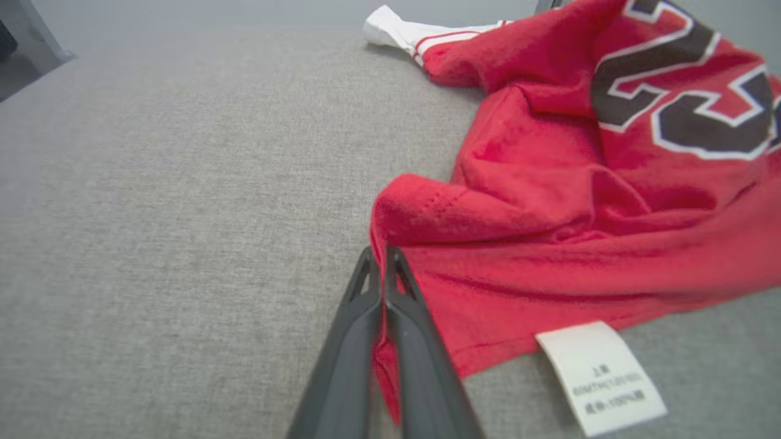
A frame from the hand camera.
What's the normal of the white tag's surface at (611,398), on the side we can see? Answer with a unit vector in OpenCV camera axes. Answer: (-0.20, -0.60, -0.78)
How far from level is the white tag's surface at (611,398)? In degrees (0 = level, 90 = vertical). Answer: 12°
